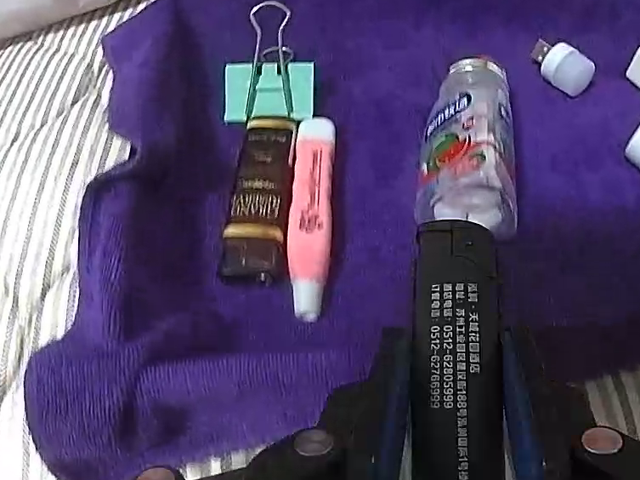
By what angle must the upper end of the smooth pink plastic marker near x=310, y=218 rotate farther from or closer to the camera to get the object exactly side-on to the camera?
turn it closer to the camera by 35 degrees
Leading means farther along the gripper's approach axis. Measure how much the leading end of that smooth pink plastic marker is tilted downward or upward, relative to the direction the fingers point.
up by 40 degrees
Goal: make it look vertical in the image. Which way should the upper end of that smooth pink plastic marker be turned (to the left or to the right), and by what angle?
turn it left by 3 degrees
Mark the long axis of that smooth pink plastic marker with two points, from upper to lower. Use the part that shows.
x=318, y=116 and x=307, y=321
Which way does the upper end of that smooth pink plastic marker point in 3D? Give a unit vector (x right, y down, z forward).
[0.03, -0.85, 0.52]
